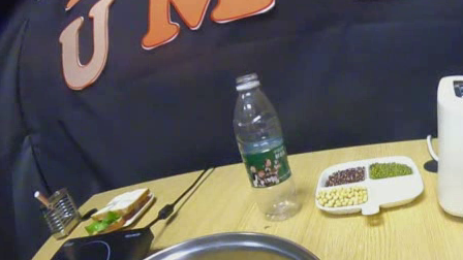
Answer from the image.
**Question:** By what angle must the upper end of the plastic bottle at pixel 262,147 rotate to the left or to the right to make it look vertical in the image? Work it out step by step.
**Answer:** Ends: upper 245,74; lower 285,218
Result: Turn it 15 degrees to the right

